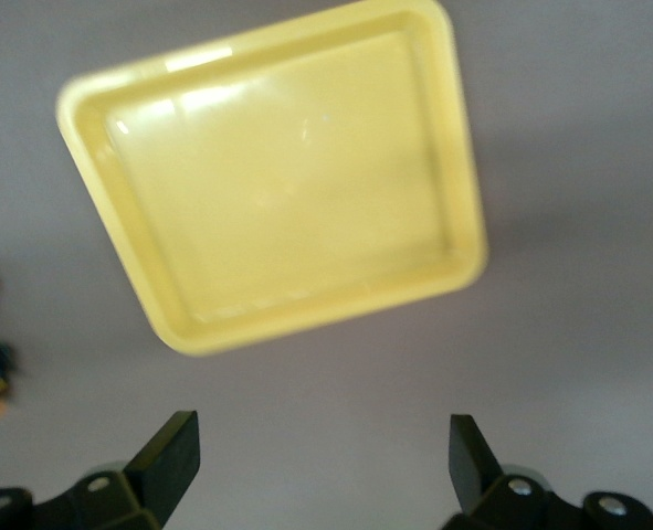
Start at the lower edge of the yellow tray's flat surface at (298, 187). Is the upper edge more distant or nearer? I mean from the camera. Nearer.
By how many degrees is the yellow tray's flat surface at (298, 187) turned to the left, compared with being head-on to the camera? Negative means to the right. 4
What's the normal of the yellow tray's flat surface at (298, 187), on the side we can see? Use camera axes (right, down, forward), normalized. [-0.01, 0.33, -0.94]
